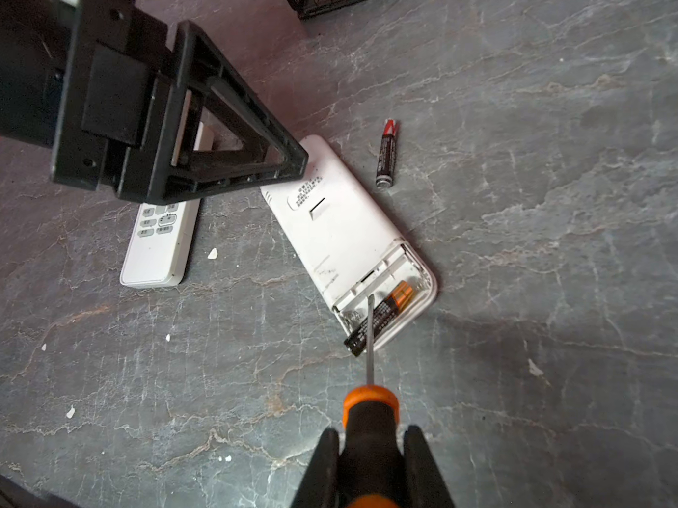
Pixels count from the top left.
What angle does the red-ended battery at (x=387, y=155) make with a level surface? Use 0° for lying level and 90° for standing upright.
1 degree
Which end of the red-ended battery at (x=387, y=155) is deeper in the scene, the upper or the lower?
upper
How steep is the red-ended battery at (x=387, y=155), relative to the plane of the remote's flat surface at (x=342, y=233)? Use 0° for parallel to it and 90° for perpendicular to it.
1 degree
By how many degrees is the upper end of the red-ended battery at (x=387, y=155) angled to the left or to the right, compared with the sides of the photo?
right by 8 degrees
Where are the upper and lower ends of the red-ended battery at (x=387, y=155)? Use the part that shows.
(x=393, y=119) and (x=383, y=188)
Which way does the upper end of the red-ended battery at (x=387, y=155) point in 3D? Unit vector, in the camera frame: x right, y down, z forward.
[0.17, -0.95, 0.27]
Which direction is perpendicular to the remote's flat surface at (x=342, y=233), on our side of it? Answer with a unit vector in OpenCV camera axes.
[-0.43, -0.34, -0.84]
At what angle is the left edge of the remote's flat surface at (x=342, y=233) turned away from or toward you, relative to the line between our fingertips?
away by 22 degrees
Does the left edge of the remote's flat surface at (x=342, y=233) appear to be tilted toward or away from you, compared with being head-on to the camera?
away
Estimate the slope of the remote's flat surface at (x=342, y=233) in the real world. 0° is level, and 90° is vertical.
1 degree
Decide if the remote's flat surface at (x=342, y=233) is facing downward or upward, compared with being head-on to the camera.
up
